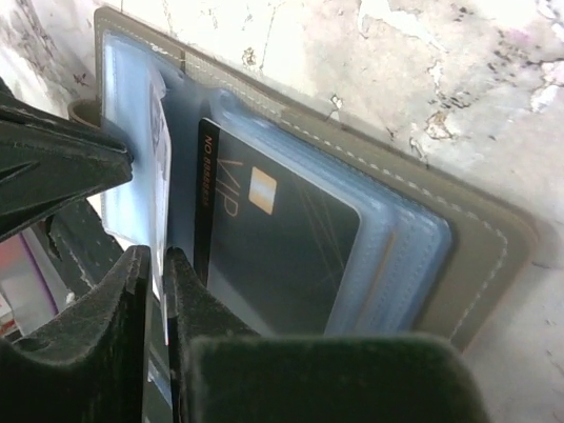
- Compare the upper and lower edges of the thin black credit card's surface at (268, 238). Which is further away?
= Lower
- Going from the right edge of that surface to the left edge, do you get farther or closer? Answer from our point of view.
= Farther
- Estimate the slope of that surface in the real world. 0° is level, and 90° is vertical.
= 4°
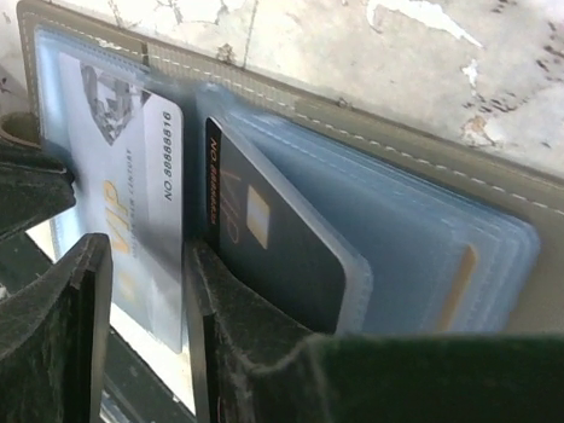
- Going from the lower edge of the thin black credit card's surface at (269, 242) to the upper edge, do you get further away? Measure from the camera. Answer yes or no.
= No
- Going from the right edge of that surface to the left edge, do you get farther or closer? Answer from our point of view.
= Farther
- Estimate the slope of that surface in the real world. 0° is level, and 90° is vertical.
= 17°
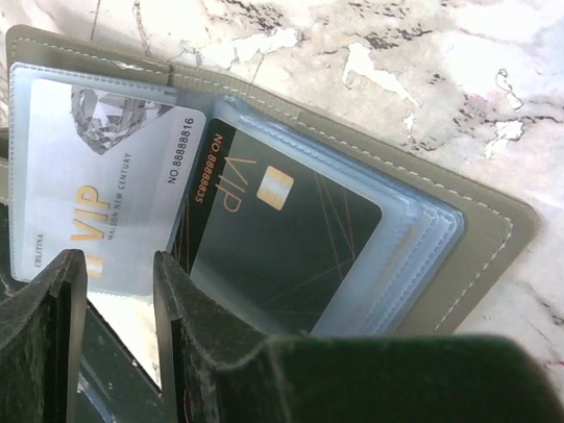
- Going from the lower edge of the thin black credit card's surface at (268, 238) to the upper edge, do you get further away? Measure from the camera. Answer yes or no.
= No
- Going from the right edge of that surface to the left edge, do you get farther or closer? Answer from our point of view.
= Farther
